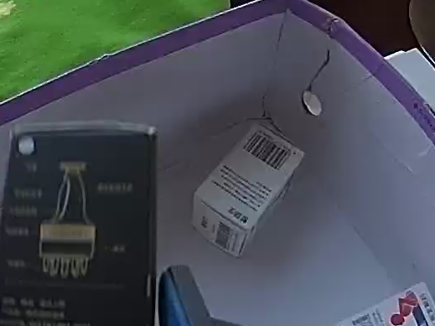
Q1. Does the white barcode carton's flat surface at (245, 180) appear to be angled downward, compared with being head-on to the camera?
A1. nope

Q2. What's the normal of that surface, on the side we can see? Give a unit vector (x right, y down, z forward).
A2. (0.01, -0.52, -0.85)

